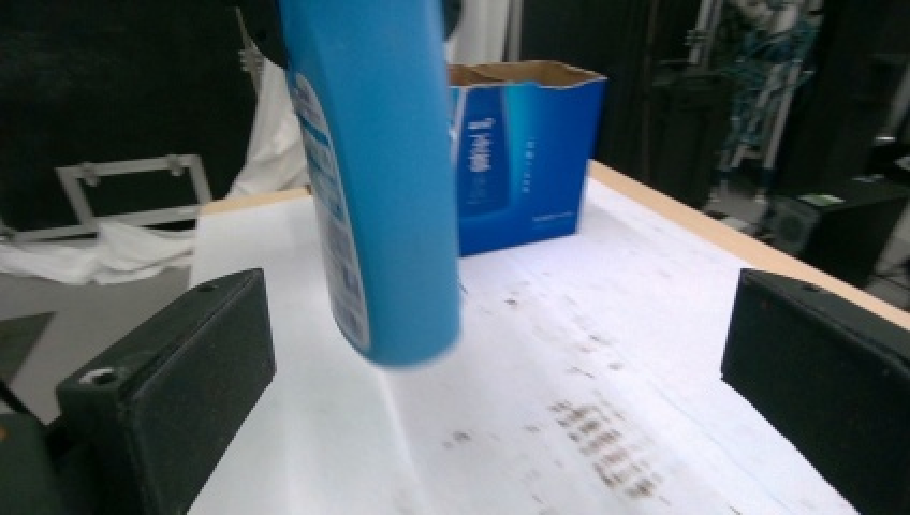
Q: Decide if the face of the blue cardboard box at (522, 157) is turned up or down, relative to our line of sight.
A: down
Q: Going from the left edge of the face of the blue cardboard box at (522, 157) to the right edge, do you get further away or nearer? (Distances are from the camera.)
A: further away
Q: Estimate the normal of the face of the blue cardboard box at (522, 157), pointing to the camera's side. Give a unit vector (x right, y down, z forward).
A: x=0.36, y=0.51, z=-0.78
